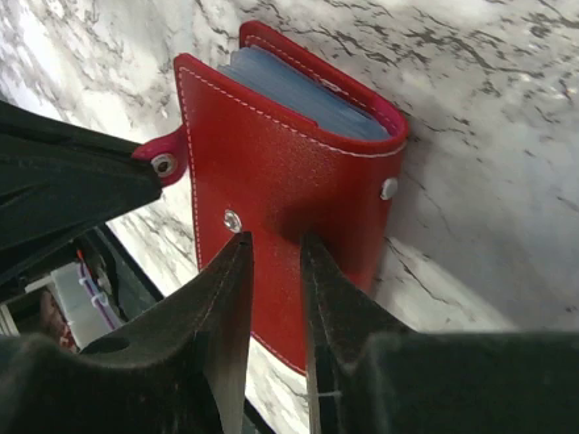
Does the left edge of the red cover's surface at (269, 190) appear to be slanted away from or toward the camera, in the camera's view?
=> away from the camera
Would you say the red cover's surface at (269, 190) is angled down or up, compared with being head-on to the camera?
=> down
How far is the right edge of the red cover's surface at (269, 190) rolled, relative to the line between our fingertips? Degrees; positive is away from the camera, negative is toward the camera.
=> -40
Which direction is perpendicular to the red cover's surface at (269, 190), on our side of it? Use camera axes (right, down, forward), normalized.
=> x=-0.65, y=0.47, z=-0.60
